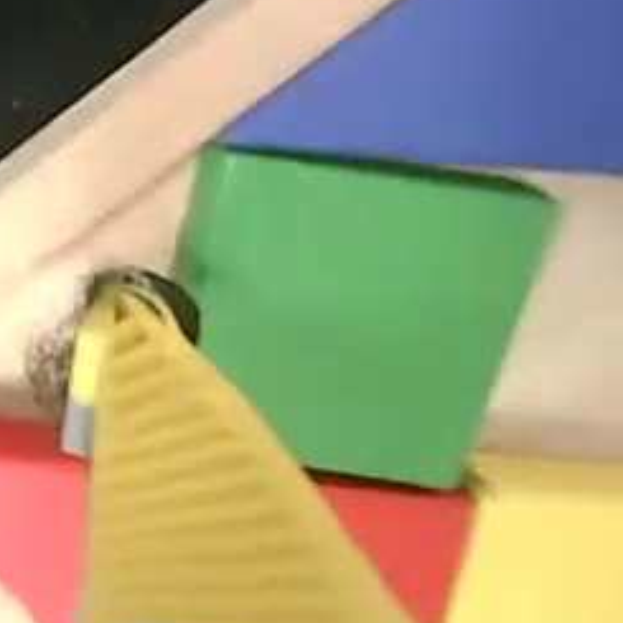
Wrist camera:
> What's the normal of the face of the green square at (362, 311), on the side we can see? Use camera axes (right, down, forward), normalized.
x=0.30, y=0.41, z=-0.86
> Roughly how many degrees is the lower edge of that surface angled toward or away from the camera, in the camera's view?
26° away
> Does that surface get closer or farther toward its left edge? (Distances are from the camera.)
closer
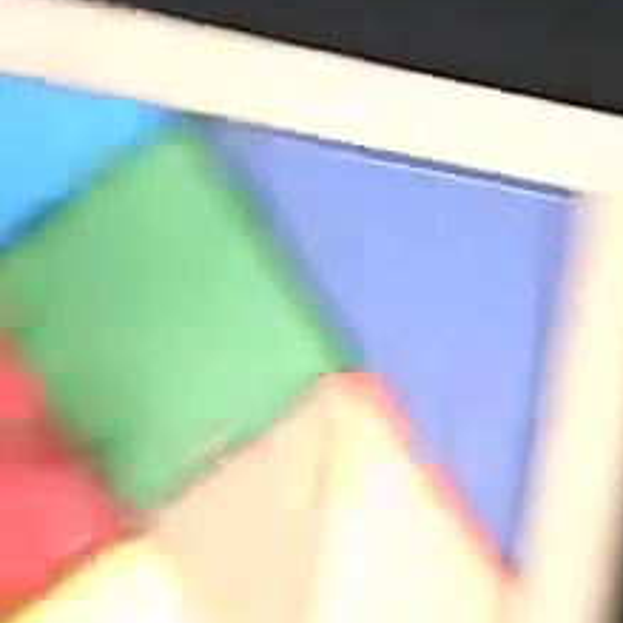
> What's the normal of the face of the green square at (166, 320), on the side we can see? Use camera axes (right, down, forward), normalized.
x=-0.45, y=-0.02, z=-0.89
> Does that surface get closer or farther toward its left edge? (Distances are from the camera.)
farther
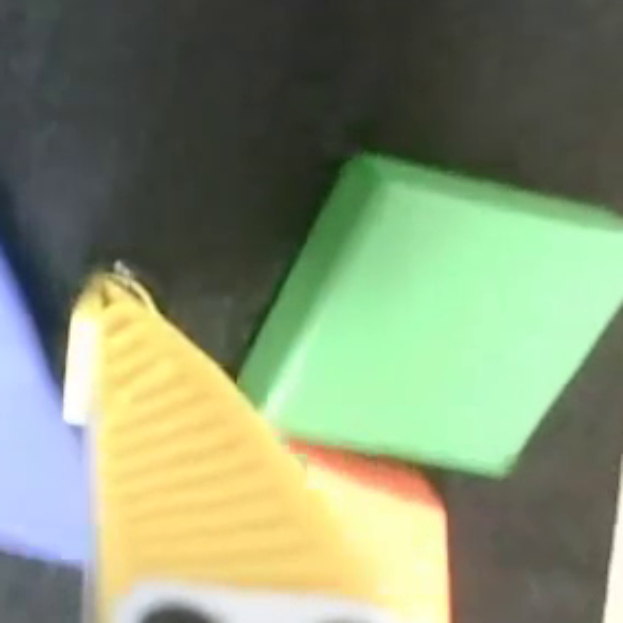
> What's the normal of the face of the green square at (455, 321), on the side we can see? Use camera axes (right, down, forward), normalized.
x=0.32, y=0.57, z=-0.76
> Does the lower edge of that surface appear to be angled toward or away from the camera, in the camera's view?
away
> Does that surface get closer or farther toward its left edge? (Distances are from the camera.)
closer
